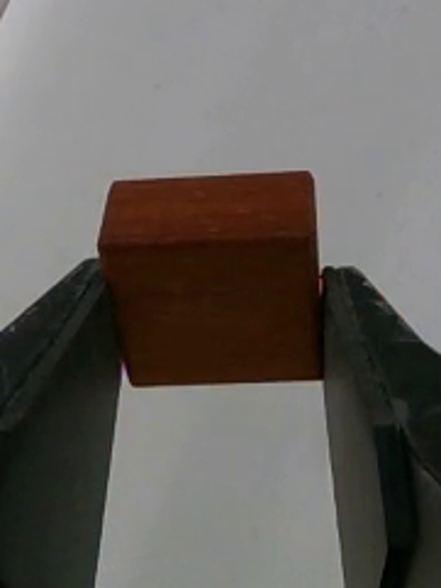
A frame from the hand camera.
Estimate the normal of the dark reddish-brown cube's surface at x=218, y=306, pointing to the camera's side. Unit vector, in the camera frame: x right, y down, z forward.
[-0.10, 0.65, -0.76]
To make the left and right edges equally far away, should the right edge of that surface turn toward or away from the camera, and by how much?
turn it away from the camera by 8°
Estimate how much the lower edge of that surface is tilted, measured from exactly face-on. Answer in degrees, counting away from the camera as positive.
41
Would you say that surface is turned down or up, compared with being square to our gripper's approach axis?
up
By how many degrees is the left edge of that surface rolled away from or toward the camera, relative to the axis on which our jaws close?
away from the camera by 4°
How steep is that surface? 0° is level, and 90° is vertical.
58°
